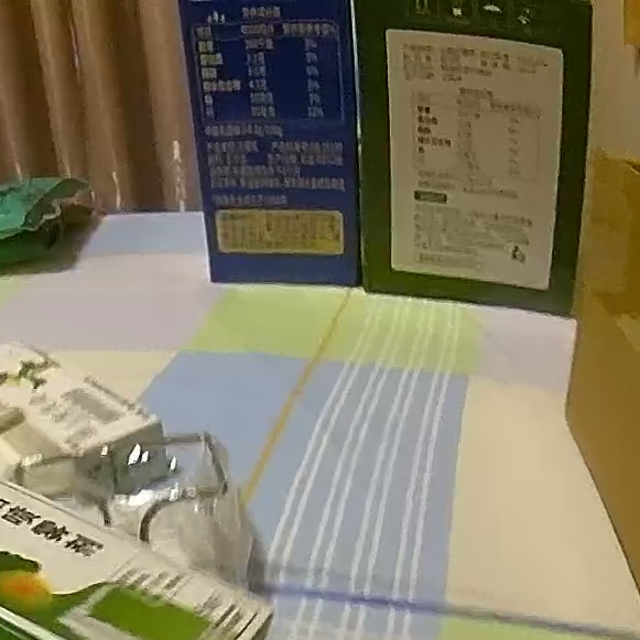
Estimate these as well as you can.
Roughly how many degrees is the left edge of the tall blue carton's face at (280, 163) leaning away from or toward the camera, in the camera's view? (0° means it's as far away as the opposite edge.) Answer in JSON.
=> {"direction": "away", "degrees": 7}
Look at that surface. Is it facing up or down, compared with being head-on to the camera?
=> down
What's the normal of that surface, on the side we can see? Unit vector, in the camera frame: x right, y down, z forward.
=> [-0.09, 0.36, -0.93]
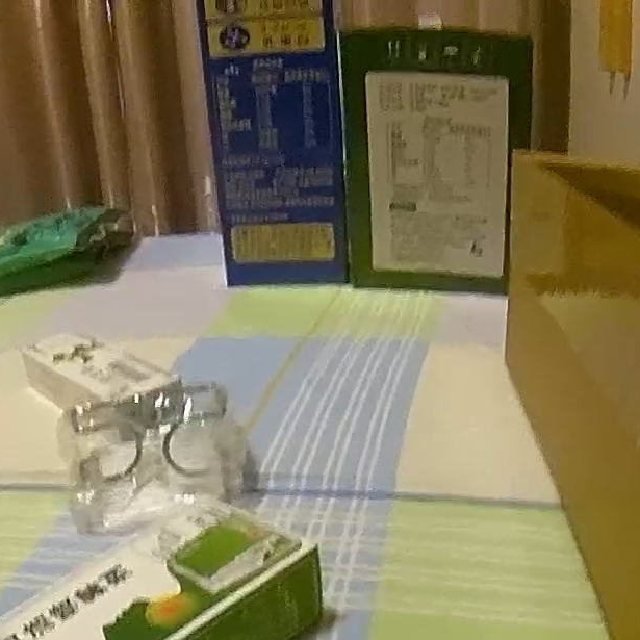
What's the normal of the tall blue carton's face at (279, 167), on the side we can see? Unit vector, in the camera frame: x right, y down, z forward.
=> [-0.12, 0.33, -0.94]
